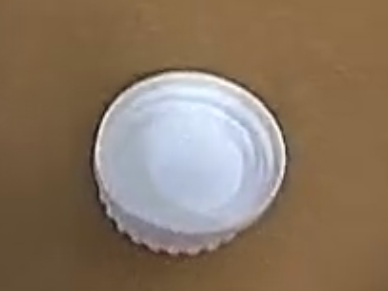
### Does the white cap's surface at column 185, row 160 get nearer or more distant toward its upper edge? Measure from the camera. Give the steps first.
Normal (right, down, forward): x=0.31, y=-0.33, z=-0.89
Result: More distant.

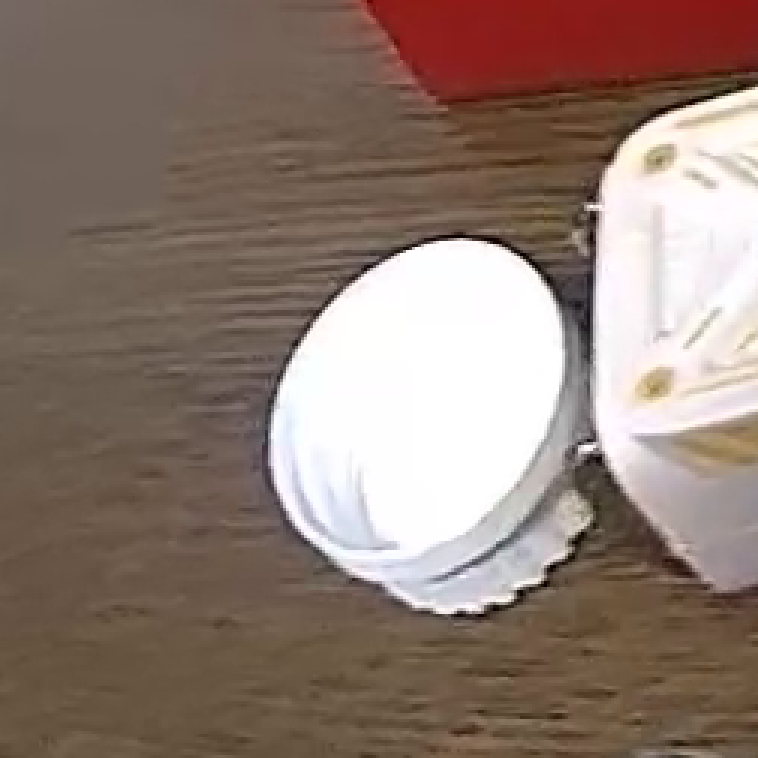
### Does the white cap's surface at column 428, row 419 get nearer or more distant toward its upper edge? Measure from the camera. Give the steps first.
Normal (right, down, forward): x=-0.54, y=-0.51, z=-0.68
Result: More distant.

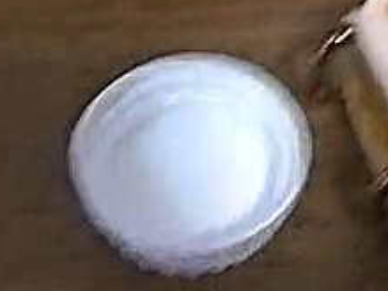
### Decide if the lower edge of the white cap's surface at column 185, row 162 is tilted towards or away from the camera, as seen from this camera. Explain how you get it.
Normal (right, down, forward): x=-0.02, y=-0.44, z=-0.90
Result: Towards the camera.

